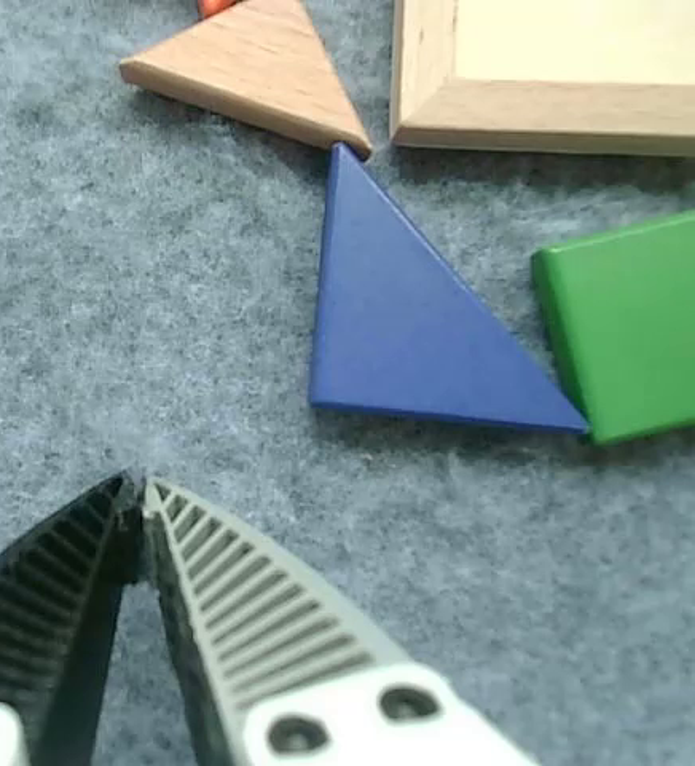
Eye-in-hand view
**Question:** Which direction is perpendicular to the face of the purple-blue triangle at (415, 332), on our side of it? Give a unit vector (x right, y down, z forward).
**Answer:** [0.16, -0.09, -0.98]

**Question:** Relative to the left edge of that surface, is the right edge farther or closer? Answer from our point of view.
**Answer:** Farther

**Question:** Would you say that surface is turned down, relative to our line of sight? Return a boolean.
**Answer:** False

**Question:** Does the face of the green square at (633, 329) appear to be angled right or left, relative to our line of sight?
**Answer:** Right

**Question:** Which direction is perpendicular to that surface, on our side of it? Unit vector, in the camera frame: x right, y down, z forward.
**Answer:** [0.10, -0.07, -0.99]

